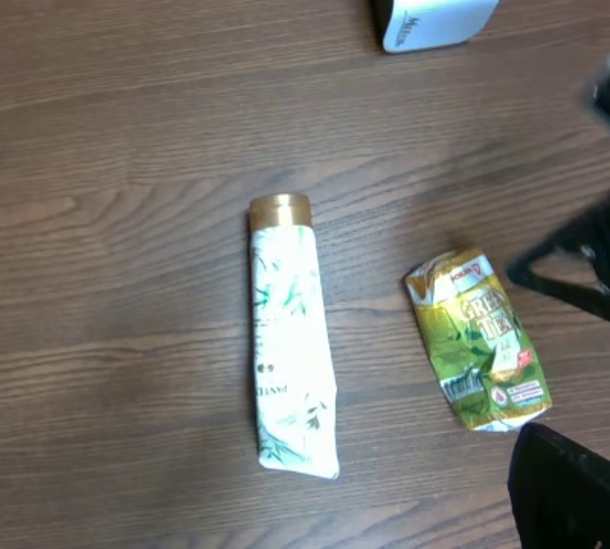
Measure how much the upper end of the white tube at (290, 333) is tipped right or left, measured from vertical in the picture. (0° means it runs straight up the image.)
5° left
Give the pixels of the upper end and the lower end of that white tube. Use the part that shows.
(277, 195) and (303, 479)
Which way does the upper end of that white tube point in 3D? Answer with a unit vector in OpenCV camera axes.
(-0.10, -0.98, 0.15)
